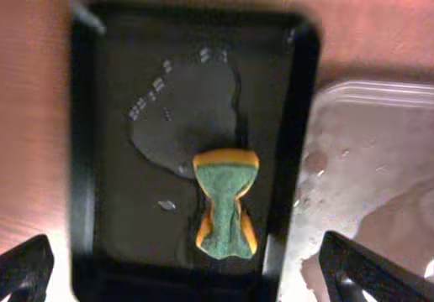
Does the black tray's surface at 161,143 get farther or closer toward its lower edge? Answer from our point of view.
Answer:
Farther.
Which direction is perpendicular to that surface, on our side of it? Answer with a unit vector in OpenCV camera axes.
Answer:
x=0.02, y=0.20, z=-0.98
